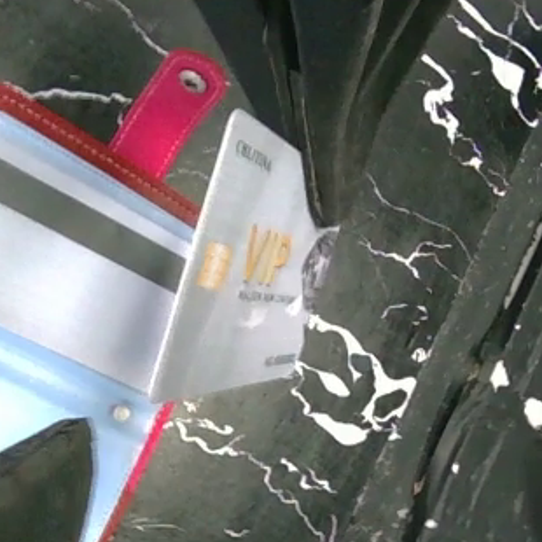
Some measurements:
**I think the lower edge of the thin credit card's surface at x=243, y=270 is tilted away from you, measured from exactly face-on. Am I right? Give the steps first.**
Normal (right, down, forward): x=0.91, y=0.22, z=-0.36
Result: yes

